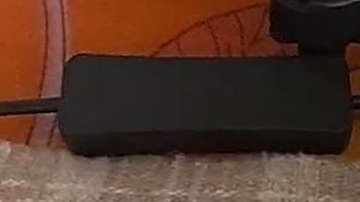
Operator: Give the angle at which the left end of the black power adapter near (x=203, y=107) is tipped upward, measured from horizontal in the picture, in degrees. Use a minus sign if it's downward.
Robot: 0
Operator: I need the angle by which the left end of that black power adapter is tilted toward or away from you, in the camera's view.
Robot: 3 degrees away from me
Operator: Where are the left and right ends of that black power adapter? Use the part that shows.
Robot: (x=54, y=106) and (x=353, y=107)
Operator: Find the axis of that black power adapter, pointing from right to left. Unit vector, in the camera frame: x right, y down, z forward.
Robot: [-1.00, 0.00, 0.09]
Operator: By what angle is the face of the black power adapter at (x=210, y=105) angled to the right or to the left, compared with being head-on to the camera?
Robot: 3 degrees to the left
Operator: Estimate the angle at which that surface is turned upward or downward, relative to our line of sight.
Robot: 32 degrees upward
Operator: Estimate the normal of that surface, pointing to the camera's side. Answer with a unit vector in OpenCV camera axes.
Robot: [-0.08, -0.54, -0.84]
